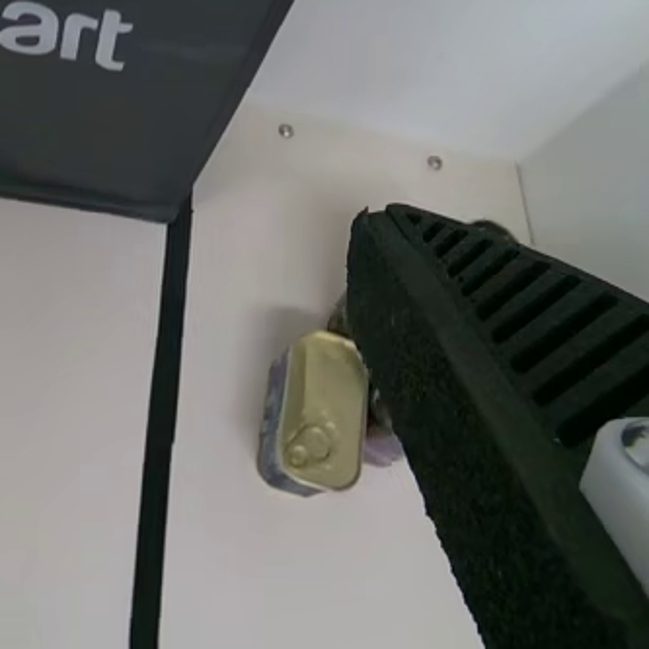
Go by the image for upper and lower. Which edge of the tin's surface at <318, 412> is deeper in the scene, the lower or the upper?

the upper edge

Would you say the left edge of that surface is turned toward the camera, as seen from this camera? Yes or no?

yes

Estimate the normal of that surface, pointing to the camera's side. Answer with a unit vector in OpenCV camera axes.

x=0.39, y=-0.31, z=-0.87

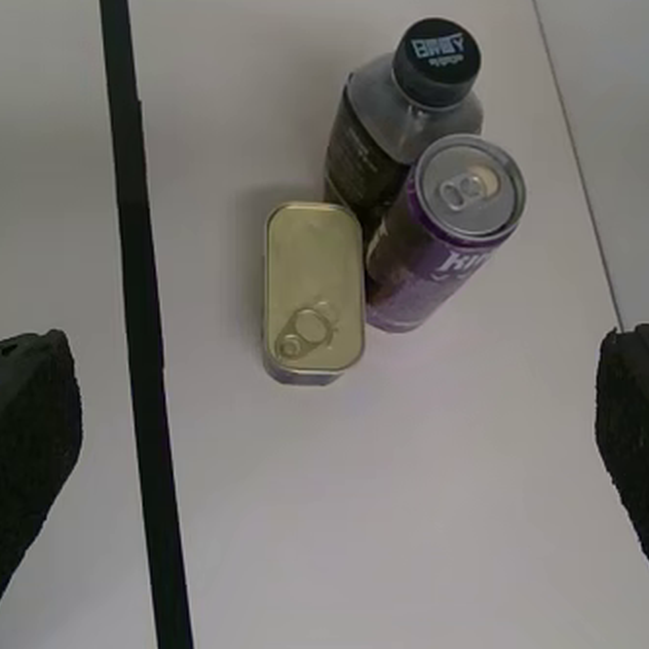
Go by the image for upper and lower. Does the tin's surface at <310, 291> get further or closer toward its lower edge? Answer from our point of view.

closer

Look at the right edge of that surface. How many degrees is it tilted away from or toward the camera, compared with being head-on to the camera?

7° away from the camera

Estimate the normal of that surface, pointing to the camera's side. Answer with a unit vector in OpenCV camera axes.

x=0.13, y=-0.25, z=-0.96

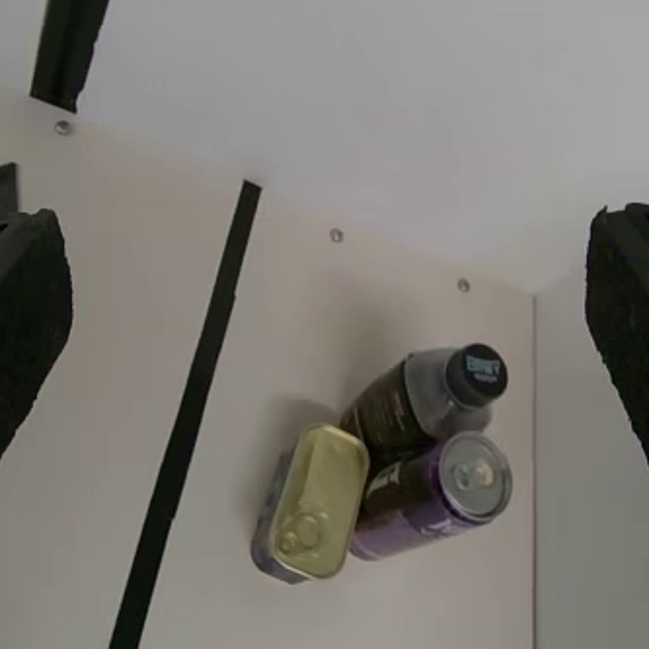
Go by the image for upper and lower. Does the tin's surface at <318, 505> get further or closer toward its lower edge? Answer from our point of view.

closer

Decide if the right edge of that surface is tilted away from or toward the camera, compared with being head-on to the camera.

away from the camera

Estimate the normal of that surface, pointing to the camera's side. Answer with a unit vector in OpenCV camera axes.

x=0.38, y=-0.35, z=-0.86

